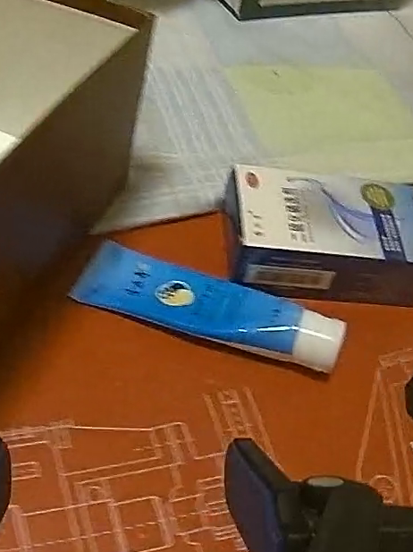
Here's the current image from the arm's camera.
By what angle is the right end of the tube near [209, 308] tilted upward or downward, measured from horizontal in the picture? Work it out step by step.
Ends: right [338, 352]; left [79, 264]
Result: downward by 19 deg

